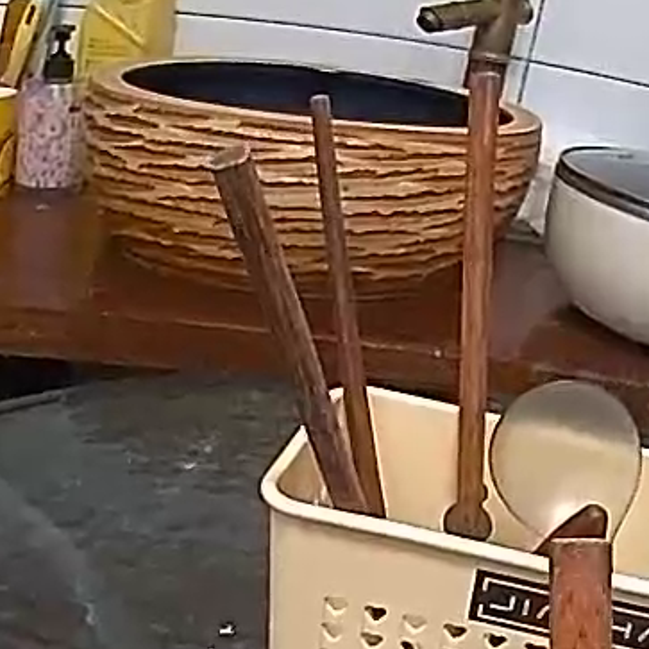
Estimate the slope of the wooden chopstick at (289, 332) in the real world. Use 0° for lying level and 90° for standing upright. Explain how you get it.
Ends: upper (228, 149); lower (354, 514)
Axis, lower to upper (right, down, forward): x=-0.28, y=-0.83, z=-0.49
Up: x=0.12, y=-0.94, z=-0.33
Result: 64 degrees

